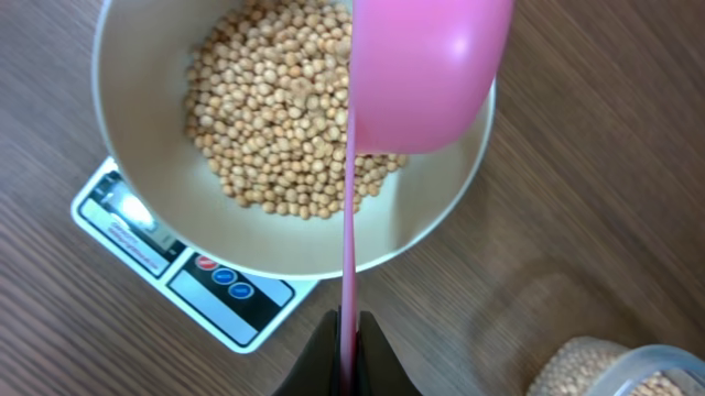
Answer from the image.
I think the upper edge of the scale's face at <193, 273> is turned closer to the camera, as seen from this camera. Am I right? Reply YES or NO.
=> YES
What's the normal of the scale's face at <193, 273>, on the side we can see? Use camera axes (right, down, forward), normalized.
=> (0.02, 0.13, -0.99)
